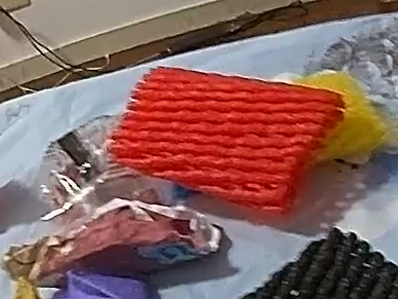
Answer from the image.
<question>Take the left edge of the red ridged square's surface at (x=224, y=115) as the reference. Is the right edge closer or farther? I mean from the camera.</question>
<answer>Closer</answer>
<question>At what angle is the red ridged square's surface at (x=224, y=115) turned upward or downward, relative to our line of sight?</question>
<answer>Up by 34°</answer>
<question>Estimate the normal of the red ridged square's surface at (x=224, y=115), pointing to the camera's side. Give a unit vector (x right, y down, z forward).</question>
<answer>x=-0.24, y=-0.50, z=-0.83</answer>
